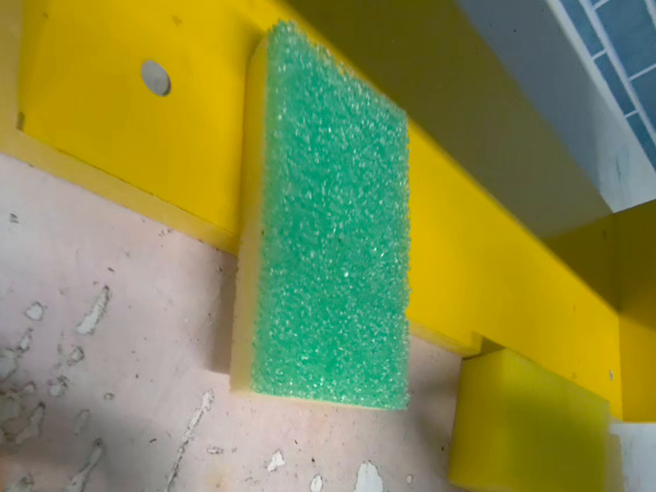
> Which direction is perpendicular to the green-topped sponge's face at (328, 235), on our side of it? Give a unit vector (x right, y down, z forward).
x=0.63, y=-0.33, z=-0.71
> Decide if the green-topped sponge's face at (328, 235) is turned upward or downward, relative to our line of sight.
Up
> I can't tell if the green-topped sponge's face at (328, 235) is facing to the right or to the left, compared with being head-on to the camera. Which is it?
Right
